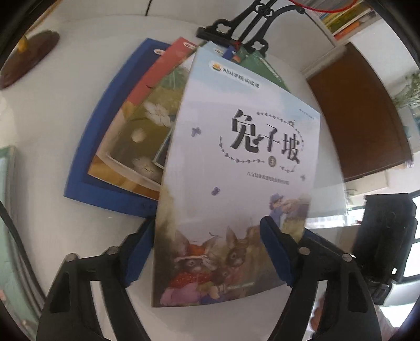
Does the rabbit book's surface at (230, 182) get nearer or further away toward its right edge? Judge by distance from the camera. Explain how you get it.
Normal (right, down, forward): (0.37, -0.03, -0.93)
Result: further away

